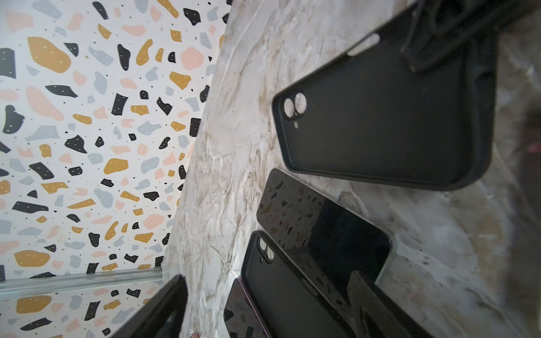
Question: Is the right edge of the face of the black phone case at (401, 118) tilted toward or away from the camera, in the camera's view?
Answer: toward

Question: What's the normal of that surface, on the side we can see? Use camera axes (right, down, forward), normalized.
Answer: (-0.89, 0.19, -0.41)

